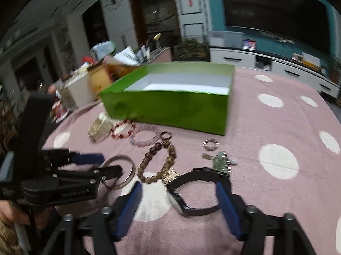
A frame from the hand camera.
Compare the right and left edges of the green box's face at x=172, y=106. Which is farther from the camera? Left.
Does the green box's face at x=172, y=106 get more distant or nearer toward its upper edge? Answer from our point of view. Nearer.
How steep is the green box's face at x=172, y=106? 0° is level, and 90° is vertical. 90 deg.
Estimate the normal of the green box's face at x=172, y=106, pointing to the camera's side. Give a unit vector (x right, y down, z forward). [-0.41, 0.64, -0.65]
